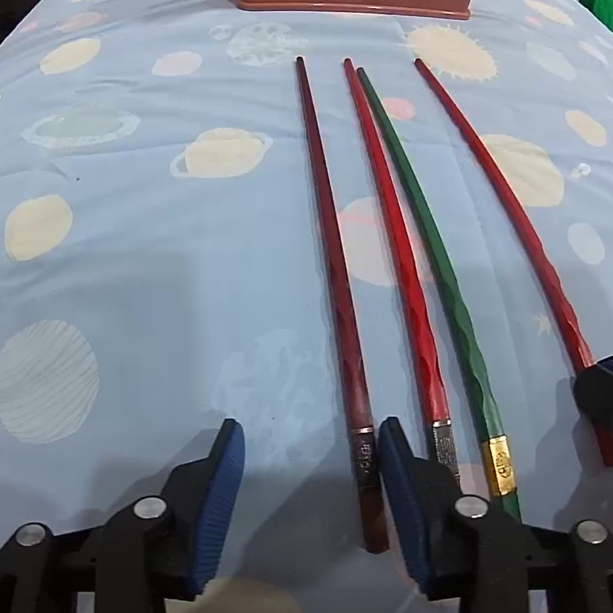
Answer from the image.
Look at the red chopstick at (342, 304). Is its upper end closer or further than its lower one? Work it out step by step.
Ends: upper (297, 57); lower (378, 552)
Axis, lower to upper (right, down, forward): (-0.11, -0.91, 0.41)
Result: Further.
